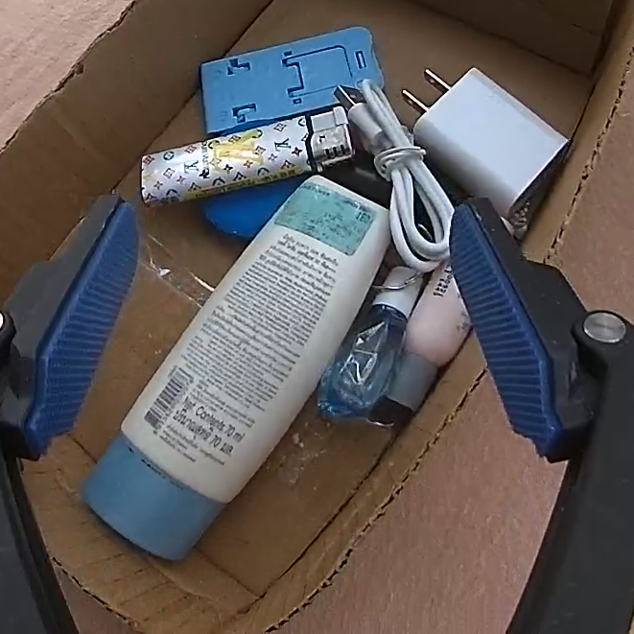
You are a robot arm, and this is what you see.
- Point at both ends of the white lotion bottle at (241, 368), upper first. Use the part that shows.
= (348, 187) and (127, 539)
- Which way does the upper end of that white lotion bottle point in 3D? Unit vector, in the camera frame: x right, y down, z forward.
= (0.48, -0.87, 0.11)
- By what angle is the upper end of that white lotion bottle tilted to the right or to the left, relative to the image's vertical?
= right by 32 deg
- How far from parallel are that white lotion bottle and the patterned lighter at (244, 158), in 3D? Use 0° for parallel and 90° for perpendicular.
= 50 deg
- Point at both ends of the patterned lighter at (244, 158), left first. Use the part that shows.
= (138, 183) and (349, 130)
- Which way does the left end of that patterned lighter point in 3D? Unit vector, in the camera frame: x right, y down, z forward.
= (-0.97, 0.23, 0.12)
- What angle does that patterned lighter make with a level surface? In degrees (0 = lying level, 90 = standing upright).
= 0 deg
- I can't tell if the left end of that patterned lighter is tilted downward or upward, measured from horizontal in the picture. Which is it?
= down
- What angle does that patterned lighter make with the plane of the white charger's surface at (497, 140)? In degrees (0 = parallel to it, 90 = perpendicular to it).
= 1 deg
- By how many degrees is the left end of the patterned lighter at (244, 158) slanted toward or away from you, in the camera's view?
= away by 10 deg
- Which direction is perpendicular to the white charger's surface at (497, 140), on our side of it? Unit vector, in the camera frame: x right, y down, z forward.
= (-0.18, -0.17, -0.97)
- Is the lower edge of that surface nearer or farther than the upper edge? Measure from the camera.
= nearer
